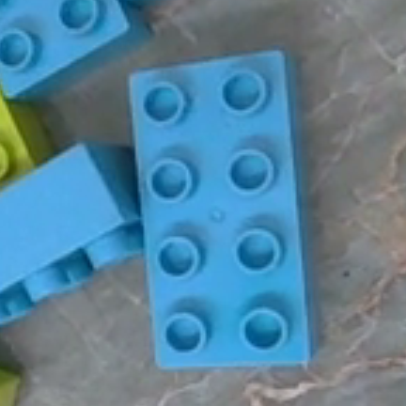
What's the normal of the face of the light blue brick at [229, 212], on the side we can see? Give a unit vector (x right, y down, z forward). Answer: x=-0.22, y=0.03, z=-0.97
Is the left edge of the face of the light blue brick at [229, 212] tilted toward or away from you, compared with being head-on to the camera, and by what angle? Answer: 12 degrees away from me
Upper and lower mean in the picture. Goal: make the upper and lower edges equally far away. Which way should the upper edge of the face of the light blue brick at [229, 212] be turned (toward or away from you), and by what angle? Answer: turn it 2 degrees away from me
